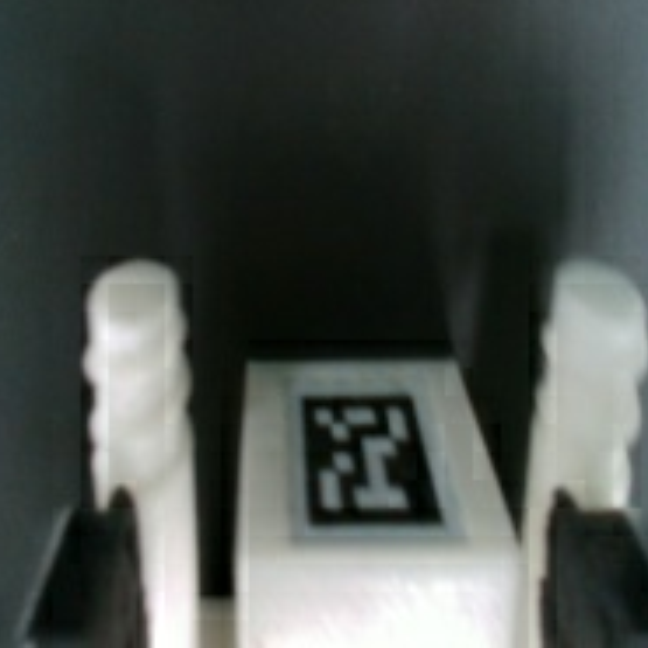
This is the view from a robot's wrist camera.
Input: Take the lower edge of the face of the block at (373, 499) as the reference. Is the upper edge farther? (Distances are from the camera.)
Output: yes
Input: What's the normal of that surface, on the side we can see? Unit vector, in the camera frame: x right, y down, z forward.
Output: x=0.03, y=-0.83, z=-0.56
